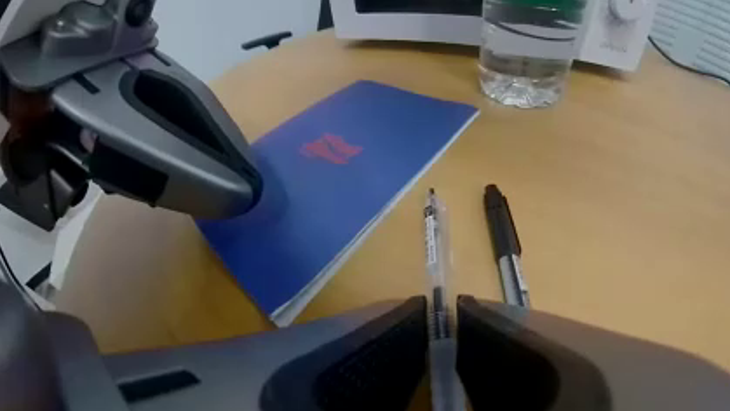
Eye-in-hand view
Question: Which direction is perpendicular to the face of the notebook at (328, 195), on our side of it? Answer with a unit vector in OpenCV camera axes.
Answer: x=-0.22, y=-0.64, z=-0.74

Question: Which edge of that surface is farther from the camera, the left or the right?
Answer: the left edge

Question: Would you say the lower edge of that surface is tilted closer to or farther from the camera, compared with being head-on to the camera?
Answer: closer to the camera

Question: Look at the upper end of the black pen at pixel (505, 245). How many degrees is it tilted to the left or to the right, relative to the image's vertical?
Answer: 13° to the left

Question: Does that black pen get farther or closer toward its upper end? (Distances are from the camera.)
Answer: farther

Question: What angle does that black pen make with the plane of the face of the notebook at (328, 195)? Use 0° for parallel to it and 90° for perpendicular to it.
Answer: 3°

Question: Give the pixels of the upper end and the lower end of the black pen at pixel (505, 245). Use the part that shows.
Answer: (490, 184) and (518, 309)

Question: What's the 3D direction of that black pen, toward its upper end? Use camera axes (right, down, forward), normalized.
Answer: x=0.13, y=-0.80, z=0.58

